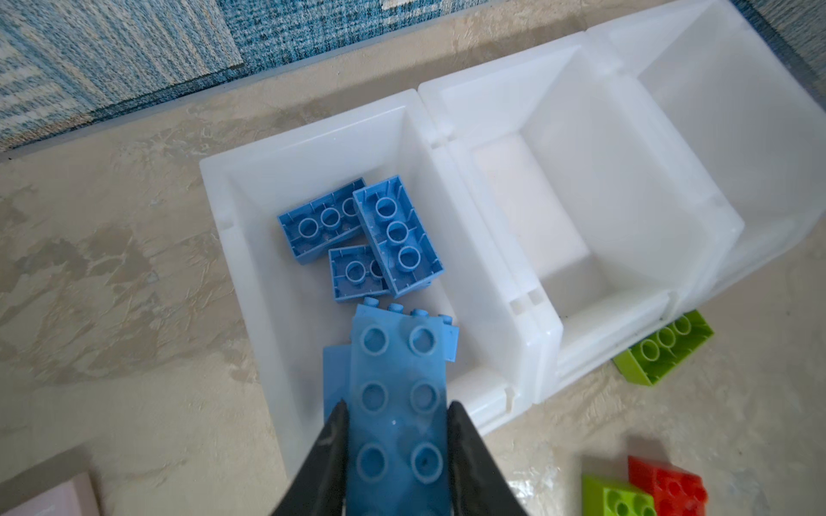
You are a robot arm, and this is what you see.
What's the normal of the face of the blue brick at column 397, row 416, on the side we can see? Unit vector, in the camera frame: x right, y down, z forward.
[0.08, -0.45, -0.89]
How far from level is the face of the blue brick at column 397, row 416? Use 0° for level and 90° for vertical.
13°
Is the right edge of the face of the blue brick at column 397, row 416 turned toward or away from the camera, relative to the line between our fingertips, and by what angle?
away from the camera by 1°
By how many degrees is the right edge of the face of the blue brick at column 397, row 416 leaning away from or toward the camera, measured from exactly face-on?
away from the camera by 2°
